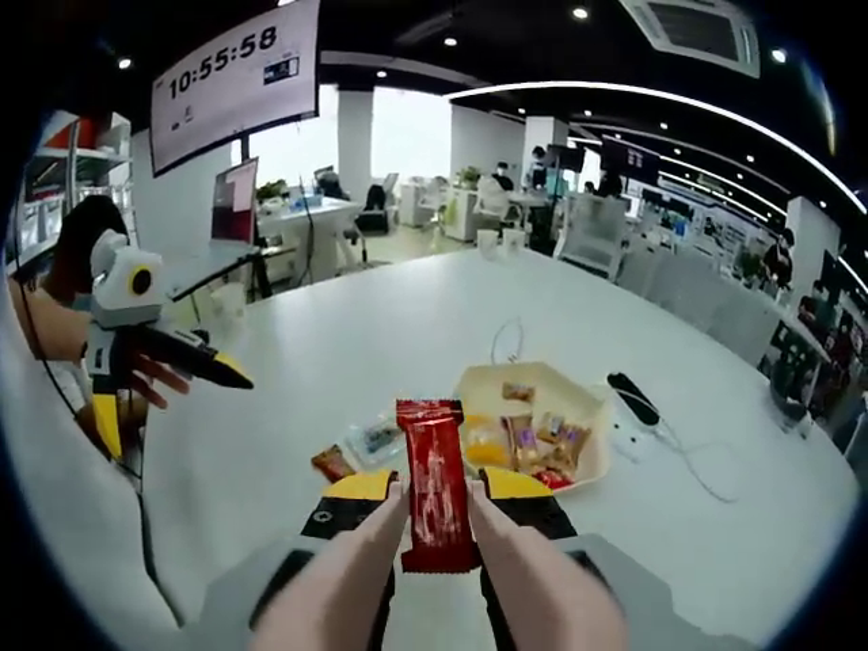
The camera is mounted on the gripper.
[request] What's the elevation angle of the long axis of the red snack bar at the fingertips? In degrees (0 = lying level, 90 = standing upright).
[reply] 3°
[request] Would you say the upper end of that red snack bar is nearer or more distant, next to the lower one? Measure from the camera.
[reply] more distant
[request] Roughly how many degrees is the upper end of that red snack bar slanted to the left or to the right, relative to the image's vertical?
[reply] 7° to the left
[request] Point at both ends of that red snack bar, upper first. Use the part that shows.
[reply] column 427, row 398 and column 449, row 574
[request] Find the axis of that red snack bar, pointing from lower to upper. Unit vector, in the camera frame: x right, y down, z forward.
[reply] [-0.09, -0.49, 0.87]
